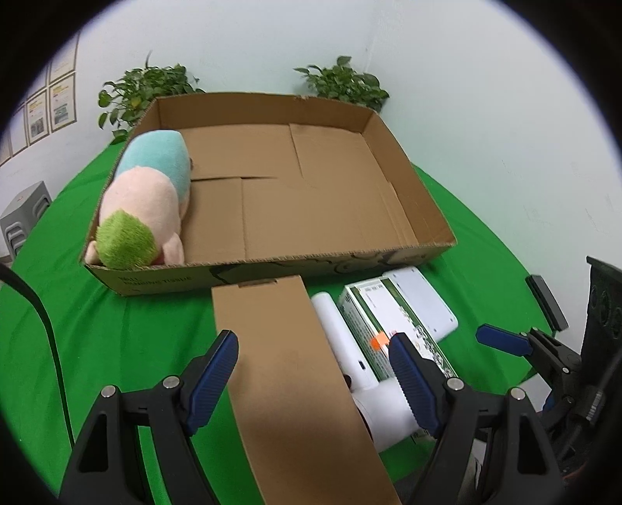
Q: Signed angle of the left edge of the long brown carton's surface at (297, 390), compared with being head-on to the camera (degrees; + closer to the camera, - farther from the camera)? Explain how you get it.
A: Normal (right, down, forward): [0.18, -0.72, -0.67]
Result: 8
